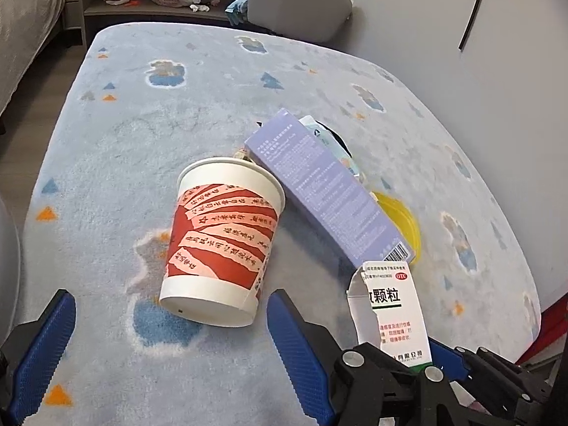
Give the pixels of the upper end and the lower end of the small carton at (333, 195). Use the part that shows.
(260, 124) and (399, 272)
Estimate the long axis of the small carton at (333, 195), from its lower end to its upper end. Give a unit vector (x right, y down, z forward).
x=-0.70, y=-0.72, z=0.07
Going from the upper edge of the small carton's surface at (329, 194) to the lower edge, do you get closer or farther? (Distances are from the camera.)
Closer
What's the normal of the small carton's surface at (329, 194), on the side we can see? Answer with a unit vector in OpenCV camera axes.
x=0.05, y=-0.14, z=-0.99
